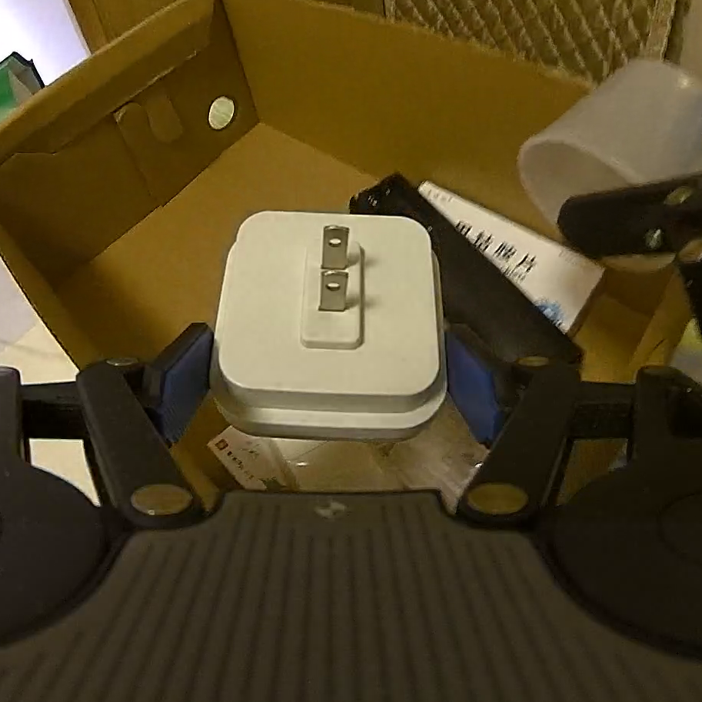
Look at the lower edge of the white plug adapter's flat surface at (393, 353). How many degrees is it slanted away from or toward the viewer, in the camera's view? Toward by 27 degrees
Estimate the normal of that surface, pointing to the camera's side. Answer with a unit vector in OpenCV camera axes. (0.05, -0.46, -0.89)
